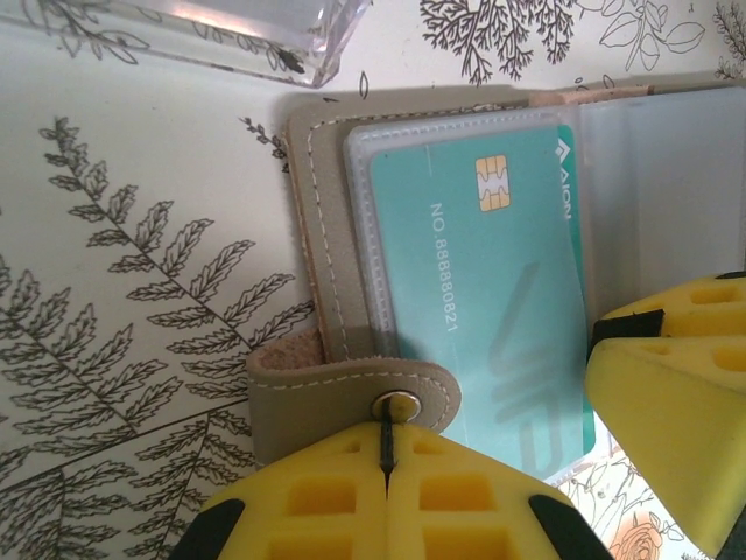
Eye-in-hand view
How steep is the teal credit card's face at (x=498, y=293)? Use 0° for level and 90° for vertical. 1 degree
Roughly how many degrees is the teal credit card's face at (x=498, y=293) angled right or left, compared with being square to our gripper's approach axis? right by 28 degrees
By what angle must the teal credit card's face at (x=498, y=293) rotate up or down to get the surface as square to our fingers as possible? turn it down by 19 degrees
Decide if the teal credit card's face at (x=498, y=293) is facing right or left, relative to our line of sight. right
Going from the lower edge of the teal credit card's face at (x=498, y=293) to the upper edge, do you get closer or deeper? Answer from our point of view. closer
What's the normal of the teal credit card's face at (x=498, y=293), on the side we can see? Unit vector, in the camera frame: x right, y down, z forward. x=0.44, y=0.10, z=-0.89
